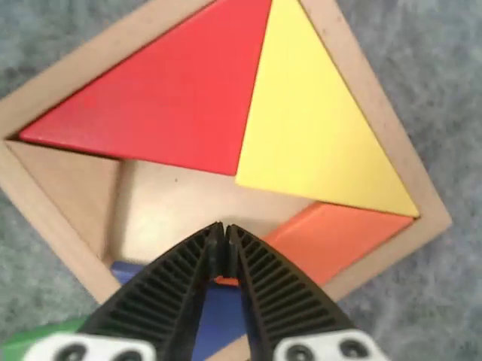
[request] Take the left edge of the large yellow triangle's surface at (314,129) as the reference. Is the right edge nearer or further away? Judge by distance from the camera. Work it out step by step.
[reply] Normal (right, down, forward): x=0.11, y=0.18, z=-0.98
Result: further away
